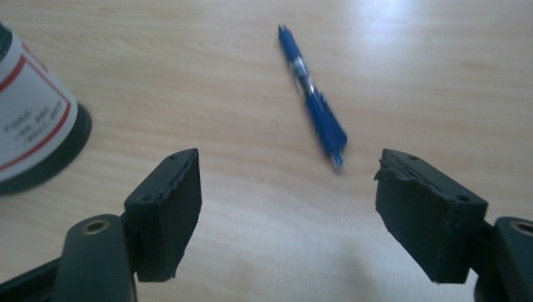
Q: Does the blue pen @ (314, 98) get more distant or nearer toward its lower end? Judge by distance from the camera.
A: Nearer
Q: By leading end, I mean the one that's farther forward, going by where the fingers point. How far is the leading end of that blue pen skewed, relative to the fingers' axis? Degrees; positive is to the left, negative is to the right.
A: 16
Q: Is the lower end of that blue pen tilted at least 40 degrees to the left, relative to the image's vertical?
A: No
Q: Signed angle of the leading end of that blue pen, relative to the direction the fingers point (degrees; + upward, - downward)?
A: 37
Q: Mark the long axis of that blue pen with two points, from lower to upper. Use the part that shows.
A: (346, 168) and (279, 25)
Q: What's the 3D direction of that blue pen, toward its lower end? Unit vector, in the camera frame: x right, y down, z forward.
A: (0.22, 0.79, -0.57)
